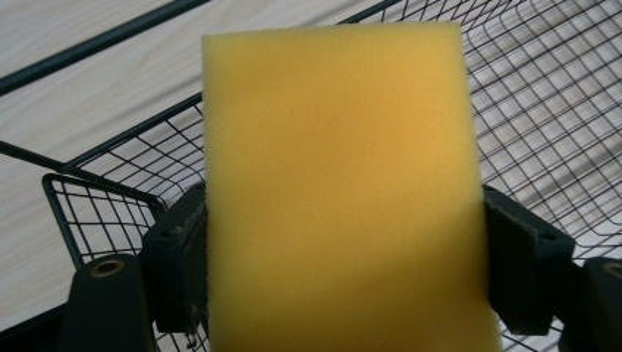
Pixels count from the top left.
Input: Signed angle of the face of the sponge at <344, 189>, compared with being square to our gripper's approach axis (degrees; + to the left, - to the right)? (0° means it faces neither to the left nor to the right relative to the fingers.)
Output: -2
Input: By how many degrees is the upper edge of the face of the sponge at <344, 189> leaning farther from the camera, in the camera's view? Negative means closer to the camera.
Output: 0
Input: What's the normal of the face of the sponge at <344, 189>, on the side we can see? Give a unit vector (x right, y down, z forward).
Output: [0.04, -0.05, -1.00]
